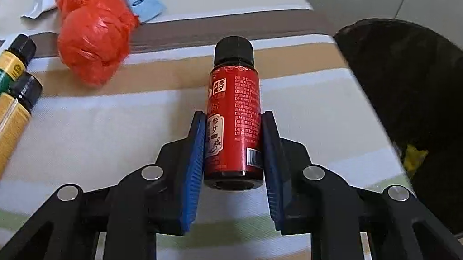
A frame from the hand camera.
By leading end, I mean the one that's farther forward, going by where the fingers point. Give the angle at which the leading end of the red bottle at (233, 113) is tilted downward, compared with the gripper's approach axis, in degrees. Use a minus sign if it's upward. -33
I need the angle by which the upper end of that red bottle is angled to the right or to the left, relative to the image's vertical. right by 1 degree
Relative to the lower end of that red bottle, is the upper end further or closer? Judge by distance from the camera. further
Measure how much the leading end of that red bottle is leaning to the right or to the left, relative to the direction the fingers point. right by 1 degree
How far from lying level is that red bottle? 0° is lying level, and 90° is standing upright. 1 degree
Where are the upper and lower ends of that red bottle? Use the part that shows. (234, 35) and (232, 190)
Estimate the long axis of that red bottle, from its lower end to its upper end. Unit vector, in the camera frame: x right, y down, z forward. (0.02, -0.90, 0.44)
